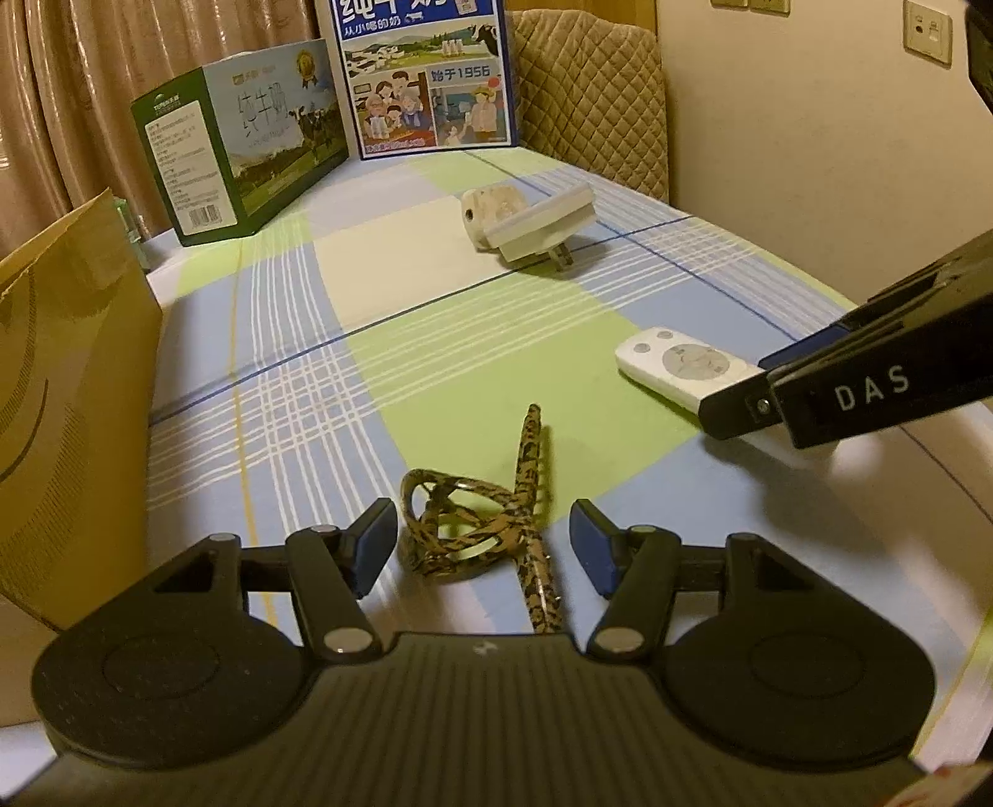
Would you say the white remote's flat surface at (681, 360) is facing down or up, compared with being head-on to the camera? up
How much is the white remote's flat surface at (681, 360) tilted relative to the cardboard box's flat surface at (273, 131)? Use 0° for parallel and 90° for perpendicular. 76°
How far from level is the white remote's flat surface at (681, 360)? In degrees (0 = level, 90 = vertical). 14°
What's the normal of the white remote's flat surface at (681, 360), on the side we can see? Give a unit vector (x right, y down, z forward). (-0.32, -0.72, -0.62)
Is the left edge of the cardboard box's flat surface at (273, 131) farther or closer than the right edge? closer
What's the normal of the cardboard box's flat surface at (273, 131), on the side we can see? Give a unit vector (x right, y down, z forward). (0.98, 0.05, -0.17)
